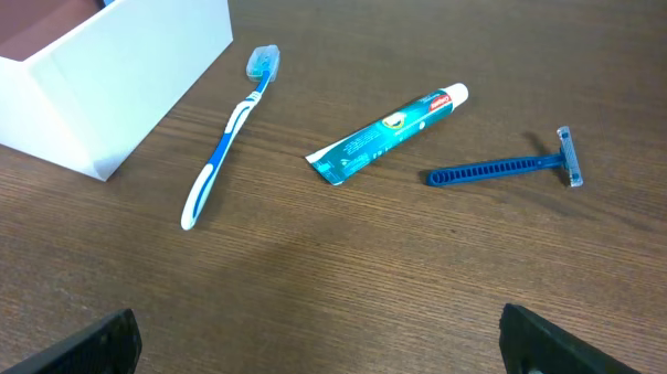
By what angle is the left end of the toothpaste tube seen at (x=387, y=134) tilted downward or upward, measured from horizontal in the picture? 30° down
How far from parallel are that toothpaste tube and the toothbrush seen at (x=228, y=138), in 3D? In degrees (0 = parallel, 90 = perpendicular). 45°
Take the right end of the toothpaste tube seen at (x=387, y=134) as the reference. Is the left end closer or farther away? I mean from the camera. closer
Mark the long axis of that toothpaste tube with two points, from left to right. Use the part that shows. (x=315, y=175) and (x=466, y=88)
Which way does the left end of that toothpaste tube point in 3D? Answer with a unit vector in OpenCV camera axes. (-0.82, 0.49, -0.31)
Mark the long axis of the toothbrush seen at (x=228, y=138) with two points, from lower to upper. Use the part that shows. (x=181, y=228) and (x=276, y=46)
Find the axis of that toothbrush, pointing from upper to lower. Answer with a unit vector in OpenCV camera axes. (-0.18, 0.76, -0.62)
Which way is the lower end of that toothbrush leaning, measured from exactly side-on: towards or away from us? towards
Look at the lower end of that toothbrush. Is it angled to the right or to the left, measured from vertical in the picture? left
